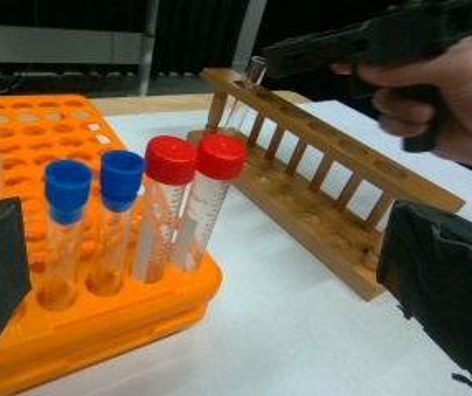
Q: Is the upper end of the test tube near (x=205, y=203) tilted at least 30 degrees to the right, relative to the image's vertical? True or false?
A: false
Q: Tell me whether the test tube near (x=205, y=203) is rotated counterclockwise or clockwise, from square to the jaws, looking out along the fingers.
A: CW
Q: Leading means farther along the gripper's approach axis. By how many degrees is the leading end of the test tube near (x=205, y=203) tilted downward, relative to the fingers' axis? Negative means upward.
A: 69
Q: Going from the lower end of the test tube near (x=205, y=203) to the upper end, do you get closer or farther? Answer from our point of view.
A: closer
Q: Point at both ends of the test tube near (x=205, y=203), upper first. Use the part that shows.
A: (x=228, y=136) and (x=182, y=270)
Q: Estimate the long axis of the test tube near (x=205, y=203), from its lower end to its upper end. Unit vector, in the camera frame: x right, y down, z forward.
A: [0.31, -0.76, -0.57]
